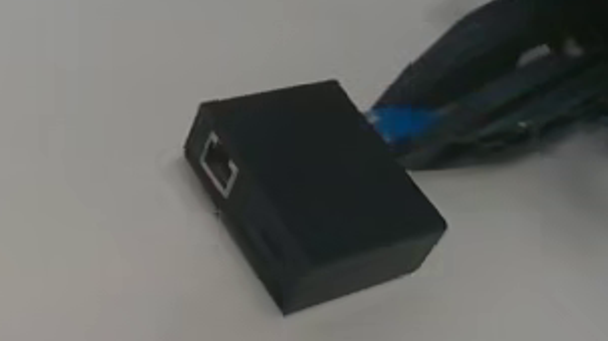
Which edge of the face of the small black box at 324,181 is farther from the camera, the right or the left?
the right edge
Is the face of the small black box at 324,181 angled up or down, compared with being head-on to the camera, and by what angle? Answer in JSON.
{"direction": "up", "degrees": 46}
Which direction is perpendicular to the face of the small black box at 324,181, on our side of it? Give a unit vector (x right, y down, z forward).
[0.30, -0.69, -0.66]
